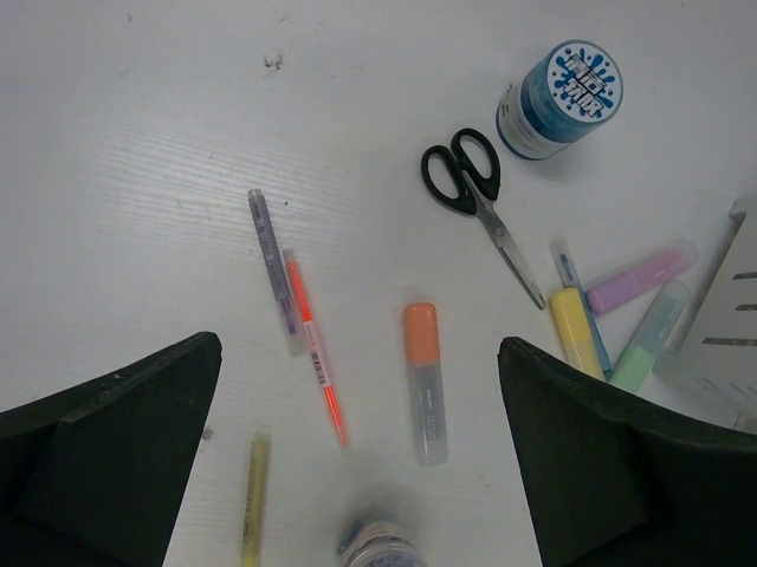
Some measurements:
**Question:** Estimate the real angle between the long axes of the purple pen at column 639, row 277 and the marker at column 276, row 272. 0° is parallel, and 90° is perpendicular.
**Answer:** 82 degrees

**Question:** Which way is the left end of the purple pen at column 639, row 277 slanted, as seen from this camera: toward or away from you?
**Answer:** Toward

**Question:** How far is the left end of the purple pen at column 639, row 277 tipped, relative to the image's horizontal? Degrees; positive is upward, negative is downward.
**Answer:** -28

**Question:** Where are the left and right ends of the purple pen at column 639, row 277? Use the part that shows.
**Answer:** column 588, row 304 and column 695, row 247

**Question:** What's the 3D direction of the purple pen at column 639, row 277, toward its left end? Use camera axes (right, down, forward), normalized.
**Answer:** [-0.87, 0.38, -0.30]

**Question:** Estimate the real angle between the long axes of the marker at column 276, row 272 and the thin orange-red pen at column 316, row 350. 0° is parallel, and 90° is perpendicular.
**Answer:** 4 degrees

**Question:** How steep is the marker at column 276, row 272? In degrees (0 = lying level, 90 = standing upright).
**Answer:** 4 degrees

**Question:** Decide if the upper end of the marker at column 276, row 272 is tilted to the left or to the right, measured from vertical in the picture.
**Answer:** Left

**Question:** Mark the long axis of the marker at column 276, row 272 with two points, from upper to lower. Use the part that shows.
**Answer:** column 253, row 189 and column 298, row 353

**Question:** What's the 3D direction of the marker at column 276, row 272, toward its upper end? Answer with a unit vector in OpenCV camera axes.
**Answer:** [-0.26, -0.97, -0.03]

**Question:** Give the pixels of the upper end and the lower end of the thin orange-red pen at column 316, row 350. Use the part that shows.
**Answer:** column 287, row 250 and column 347, row 454

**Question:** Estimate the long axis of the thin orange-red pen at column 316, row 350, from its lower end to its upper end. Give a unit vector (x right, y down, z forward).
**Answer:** [-0.29, -0.96, 0.04]

